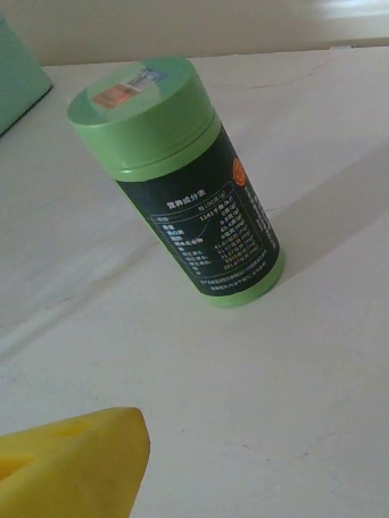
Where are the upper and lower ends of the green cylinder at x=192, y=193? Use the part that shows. x=115, y=70 and x=257, y=297
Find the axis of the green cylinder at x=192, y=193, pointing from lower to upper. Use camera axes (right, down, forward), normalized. [-0.45, -0.67, -0.59]
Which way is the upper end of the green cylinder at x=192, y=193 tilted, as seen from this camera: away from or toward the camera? Toward
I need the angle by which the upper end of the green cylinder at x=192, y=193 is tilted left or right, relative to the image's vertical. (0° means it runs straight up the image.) 32° left
